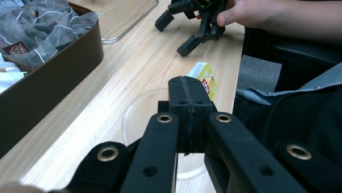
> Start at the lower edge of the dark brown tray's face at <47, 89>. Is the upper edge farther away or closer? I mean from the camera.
Closer
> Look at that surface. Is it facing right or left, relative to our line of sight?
Right
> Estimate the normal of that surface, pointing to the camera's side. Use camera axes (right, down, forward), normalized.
(0.92, 0.38, -0.10)
